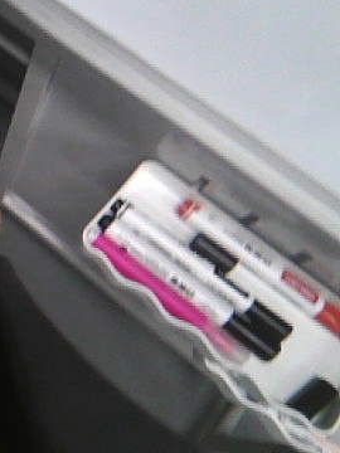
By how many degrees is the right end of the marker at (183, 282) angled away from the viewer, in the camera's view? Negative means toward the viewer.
11
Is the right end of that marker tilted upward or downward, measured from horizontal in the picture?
down
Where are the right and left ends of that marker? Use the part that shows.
(275, 355) and (102, 219)
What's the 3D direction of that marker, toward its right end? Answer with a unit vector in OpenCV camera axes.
(0.77, 0.62, 0.12)
